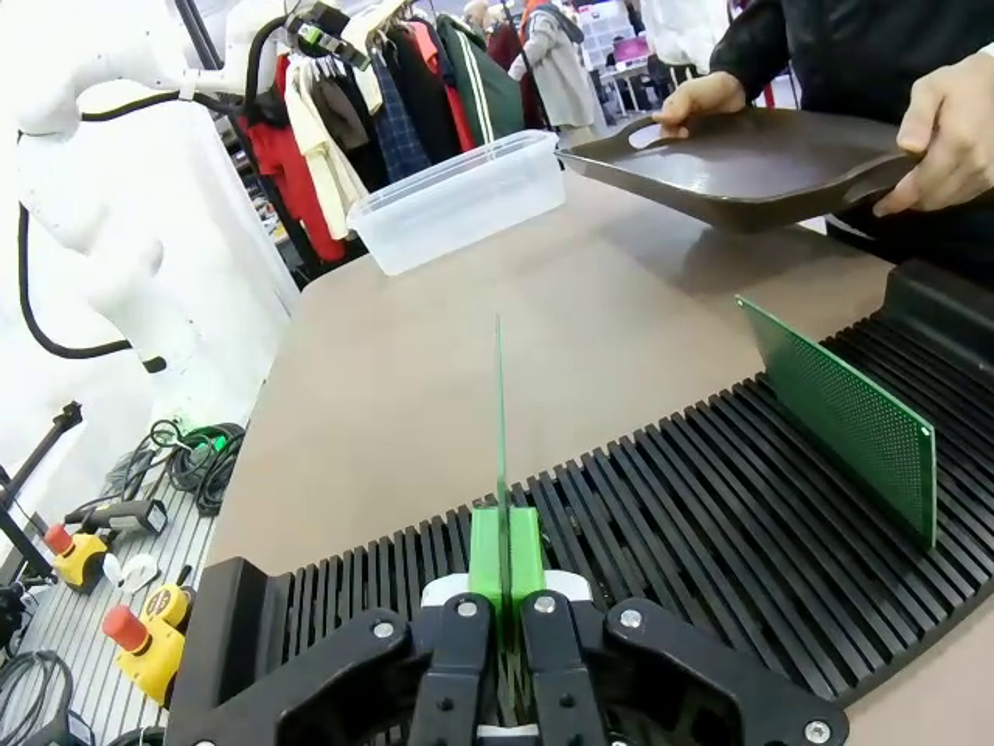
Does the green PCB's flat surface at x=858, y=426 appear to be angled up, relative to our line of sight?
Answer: no
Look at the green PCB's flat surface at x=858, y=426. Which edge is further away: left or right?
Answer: left
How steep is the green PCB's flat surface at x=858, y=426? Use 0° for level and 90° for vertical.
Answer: 77 degrees
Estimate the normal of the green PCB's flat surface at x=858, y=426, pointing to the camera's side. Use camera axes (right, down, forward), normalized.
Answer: x=-0.80, y=0.58, z=0.12
